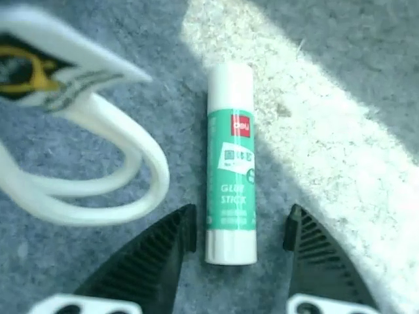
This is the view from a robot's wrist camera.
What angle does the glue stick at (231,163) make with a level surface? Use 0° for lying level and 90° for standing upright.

0 deg

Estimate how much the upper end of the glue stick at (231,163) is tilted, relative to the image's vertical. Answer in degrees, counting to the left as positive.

1

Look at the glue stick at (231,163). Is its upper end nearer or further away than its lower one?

further away

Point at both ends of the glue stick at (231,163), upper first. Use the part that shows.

(229,63) and (233,264)

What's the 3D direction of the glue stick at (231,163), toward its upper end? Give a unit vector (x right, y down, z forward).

[0.00, -0.97, 0.23]

